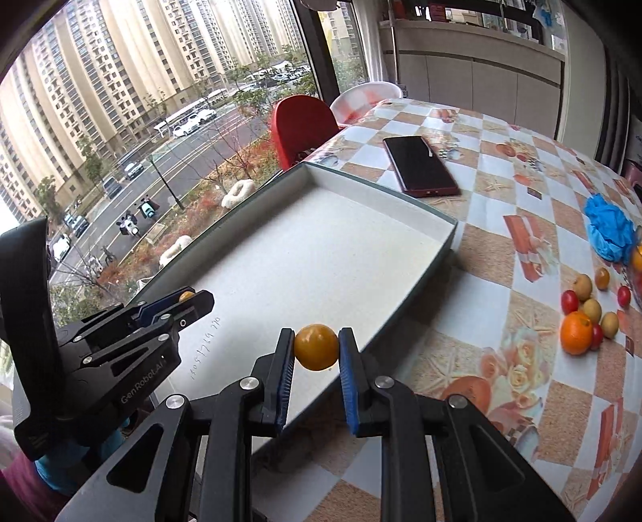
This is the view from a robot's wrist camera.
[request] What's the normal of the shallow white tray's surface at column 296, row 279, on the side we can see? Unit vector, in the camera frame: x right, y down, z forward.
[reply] [-0.19, -0.63, -0.76]
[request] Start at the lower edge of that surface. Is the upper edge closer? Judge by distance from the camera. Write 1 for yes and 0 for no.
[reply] 0
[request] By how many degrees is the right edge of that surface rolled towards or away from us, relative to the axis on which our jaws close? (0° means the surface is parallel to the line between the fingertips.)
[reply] Towards by 12°.
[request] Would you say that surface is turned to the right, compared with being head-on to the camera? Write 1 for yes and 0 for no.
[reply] 0
